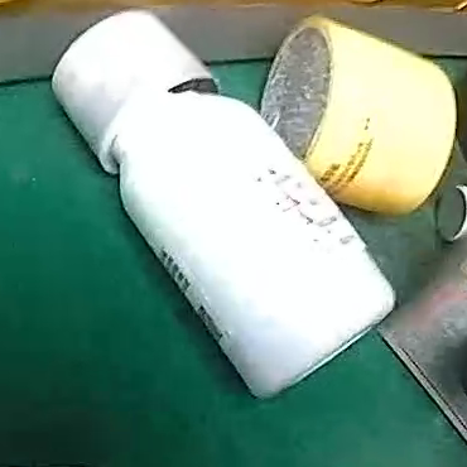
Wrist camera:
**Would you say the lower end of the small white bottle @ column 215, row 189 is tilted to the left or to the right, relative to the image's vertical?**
Right.

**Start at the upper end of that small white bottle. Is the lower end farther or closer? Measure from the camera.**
Closer.

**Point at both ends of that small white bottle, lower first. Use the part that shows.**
column 332, row 357 and column 87, row 30

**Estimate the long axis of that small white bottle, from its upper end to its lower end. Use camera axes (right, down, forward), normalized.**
[0.56, 0.78, -0.29]

